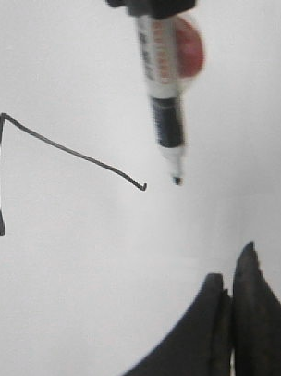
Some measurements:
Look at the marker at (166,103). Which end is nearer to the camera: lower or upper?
The upper end
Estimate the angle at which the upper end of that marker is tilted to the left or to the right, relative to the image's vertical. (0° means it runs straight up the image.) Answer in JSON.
{"direction": "left", "degrees": 7}
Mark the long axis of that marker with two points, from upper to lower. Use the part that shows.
(154,13) and (176,185)
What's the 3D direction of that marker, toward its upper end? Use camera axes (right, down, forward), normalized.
x=-0.14, y=-0.73, z=-0.67
